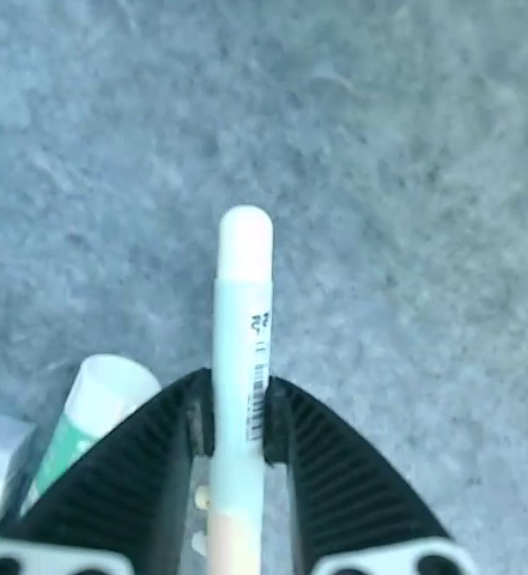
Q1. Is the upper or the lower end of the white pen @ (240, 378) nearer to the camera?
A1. Upper

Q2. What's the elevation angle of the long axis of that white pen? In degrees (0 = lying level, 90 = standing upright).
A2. 7°

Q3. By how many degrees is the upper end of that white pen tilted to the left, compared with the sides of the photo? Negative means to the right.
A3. -2

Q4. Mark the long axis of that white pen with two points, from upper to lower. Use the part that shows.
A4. (247, 205) and (232, 574)

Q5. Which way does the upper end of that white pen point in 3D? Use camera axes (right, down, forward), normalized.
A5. x=0.05, y=-0.99, z=-0.15

